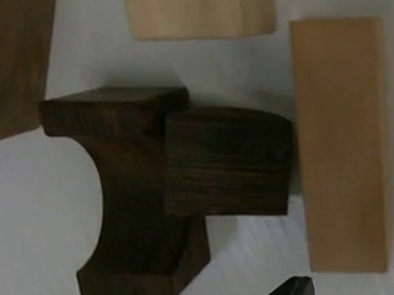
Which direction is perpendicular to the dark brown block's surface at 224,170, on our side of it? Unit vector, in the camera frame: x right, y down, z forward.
[-0.10, 0.16, -0.98]
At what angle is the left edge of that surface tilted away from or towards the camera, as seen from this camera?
3 degrees away
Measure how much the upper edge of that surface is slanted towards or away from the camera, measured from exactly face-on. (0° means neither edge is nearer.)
11 degrees towards
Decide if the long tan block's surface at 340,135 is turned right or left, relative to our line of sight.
Left
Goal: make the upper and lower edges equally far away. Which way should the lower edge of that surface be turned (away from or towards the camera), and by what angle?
Turn it 12 degrees towards the camera
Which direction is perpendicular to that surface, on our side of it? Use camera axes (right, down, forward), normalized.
[-0.38, 0.23, -0.89]
